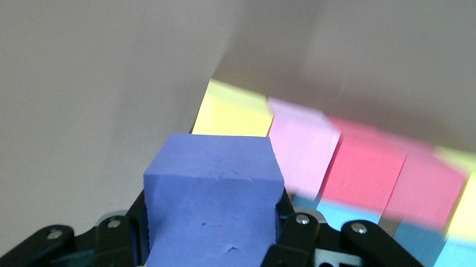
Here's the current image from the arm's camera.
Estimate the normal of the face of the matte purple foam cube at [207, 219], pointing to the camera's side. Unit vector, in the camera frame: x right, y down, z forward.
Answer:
(0.02, 0.25, -0.97)
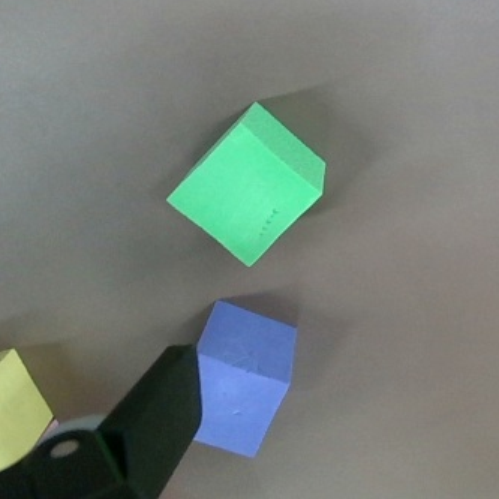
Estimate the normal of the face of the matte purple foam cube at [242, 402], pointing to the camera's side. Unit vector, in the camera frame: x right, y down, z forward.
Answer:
(-0.13, 0.44, -0.89)
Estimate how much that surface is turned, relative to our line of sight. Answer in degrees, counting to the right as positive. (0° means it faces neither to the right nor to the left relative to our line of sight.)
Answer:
-9
